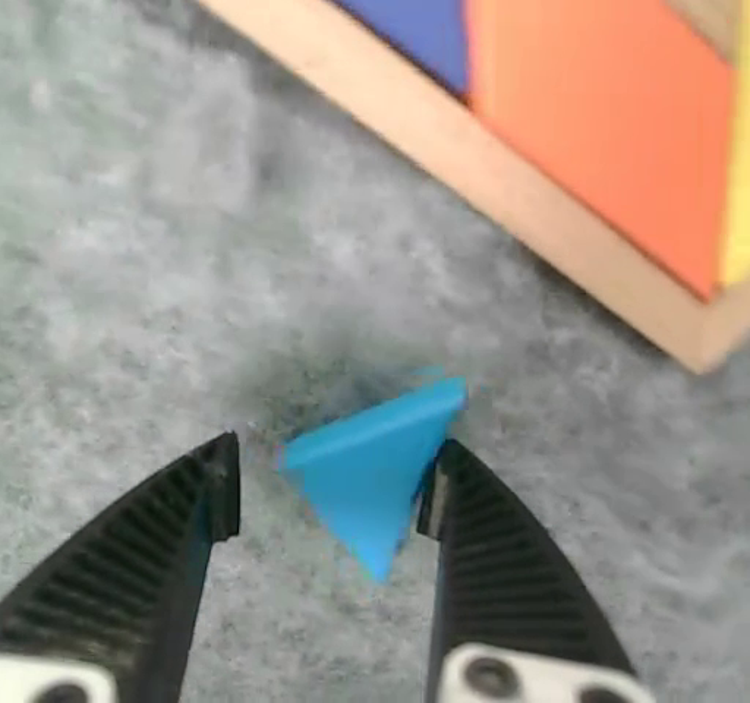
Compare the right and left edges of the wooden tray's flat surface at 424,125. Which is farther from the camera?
The right edge.
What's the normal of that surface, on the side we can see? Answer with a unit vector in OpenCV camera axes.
x=0.09, y=0.43, z=-0.90
